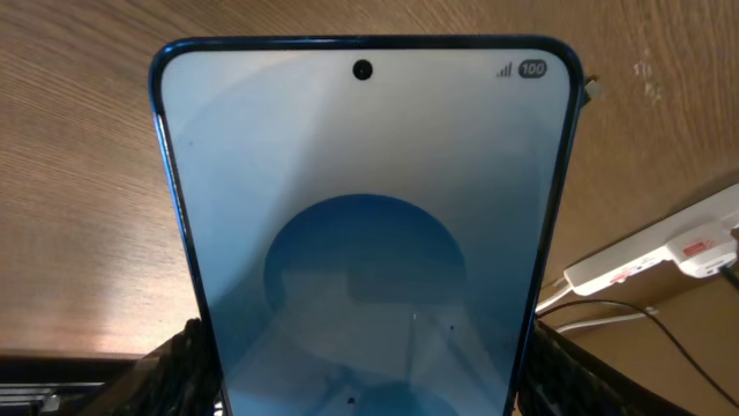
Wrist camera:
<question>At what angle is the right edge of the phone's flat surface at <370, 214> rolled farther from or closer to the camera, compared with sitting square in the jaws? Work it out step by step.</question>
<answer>Normal (right, down, forward): (0.00, 0.39, -0.92)
Line between the fingertips: (1.00, 0.01, 0.00)
Result: Farther by 1 degree.</answer>
